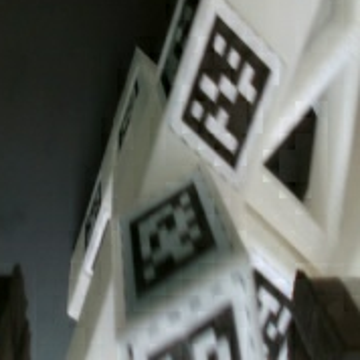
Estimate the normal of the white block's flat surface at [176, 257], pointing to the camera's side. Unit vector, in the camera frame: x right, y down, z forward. x=-0.25, y=-0.86, z=-0.44
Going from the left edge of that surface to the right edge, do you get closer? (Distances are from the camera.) Yes
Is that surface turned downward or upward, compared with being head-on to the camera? Up
